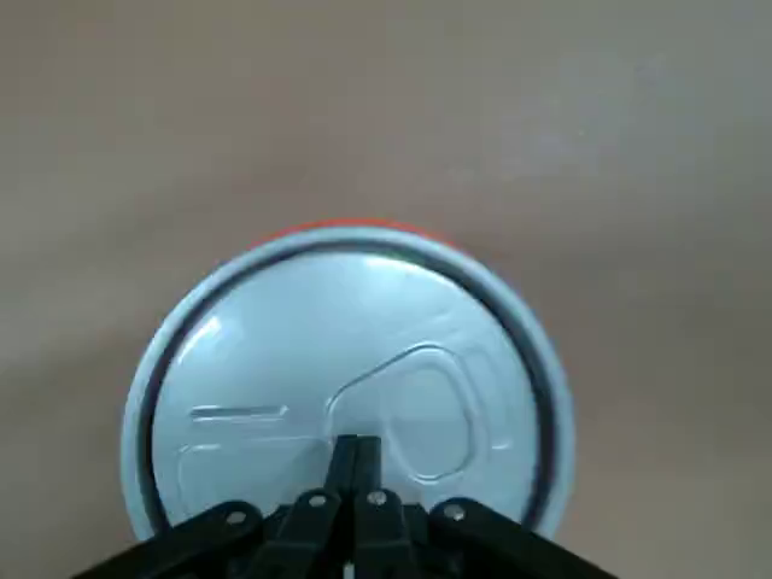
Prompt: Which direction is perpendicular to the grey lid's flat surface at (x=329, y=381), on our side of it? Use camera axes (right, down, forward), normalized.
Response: (0.05, -0.06, -1.00)

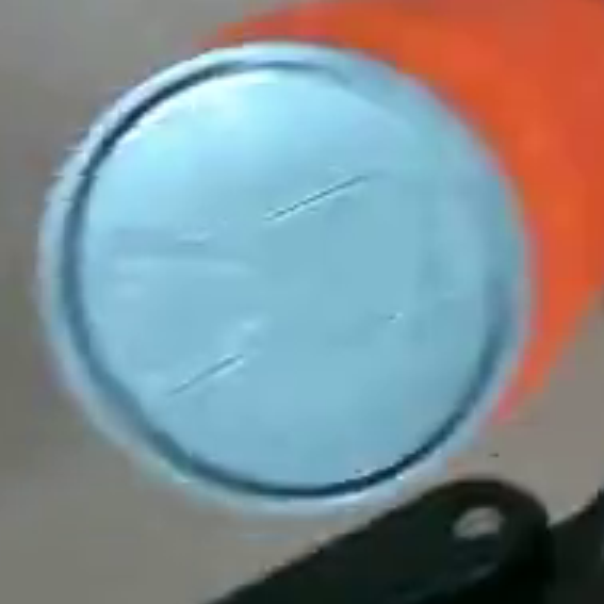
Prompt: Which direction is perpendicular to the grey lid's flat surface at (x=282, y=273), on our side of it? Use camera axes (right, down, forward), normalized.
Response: (-0.43, 0.36, -0.83)

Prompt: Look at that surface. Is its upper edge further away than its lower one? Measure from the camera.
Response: no

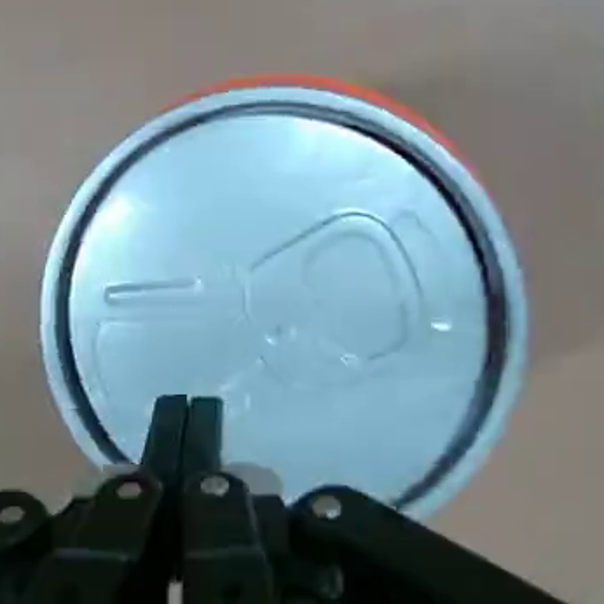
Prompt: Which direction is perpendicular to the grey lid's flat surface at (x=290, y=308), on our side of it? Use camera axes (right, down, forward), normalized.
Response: (-0.03, 0.23, -0.97)

